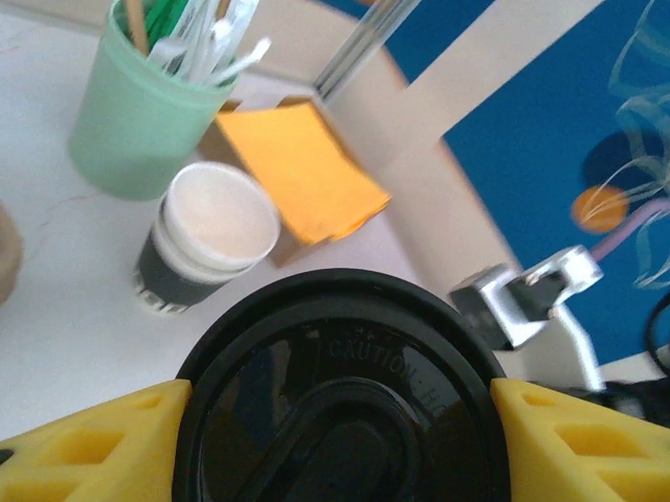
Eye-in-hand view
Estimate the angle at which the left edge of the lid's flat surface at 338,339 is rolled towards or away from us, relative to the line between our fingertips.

Towards us by 1 degree.

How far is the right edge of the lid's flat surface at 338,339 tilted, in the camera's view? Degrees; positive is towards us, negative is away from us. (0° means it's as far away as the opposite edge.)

0

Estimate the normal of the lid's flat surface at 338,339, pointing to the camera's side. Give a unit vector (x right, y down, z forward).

x=-0.01, y=-0.32, z=-0.95

